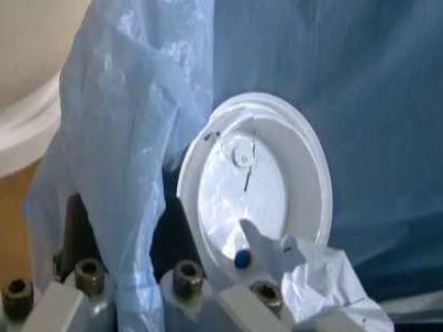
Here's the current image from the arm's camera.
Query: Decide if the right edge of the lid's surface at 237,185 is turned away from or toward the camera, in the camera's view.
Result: Away
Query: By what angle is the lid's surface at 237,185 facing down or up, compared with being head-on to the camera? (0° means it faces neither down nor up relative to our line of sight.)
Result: Up by 1°
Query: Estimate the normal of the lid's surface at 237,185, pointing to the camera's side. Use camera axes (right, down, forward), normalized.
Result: [0.62, -0.05, -0.79]
